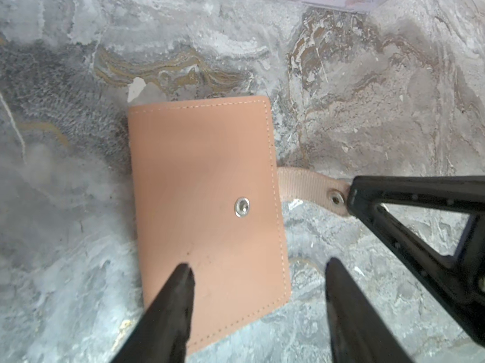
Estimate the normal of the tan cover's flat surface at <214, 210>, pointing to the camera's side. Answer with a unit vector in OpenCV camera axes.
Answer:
[0.43, 0.12, -0.90]
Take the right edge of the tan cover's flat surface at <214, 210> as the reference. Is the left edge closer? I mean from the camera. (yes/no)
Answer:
yes
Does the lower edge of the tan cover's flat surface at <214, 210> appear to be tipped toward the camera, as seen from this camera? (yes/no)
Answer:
no
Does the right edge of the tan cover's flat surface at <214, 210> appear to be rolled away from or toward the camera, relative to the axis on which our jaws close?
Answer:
away
